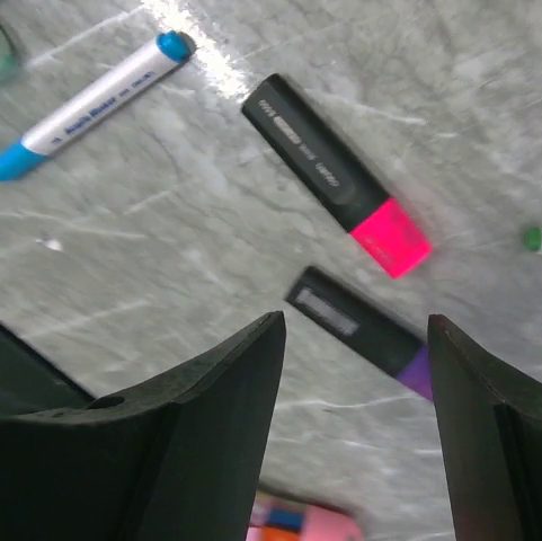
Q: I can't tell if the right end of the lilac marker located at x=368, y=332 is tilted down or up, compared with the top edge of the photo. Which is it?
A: down
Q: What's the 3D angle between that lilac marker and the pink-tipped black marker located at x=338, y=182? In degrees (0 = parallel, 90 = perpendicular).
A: 12 deg
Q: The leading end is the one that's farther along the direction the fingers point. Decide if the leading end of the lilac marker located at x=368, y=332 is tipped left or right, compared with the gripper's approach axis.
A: left
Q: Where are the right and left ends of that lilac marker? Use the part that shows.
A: x=442, y=385 and x=297, y=280
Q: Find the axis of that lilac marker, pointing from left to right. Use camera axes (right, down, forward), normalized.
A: x=0.80, y=0.59, z=-0.06
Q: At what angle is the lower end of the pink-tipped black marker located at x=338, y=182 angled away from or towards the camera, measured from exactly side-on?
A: away from the camera by 1 deg
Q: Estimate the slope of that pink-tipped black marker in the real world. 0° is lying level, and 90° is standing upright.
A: 2 deg
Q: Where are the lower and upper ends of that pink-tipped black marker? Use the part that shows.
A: x=415, y=267 and x=255, y=89
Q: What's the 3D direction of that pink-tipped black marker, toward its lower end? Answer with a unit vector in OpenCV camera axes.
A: x=0.70, y=0.72, z=0.06
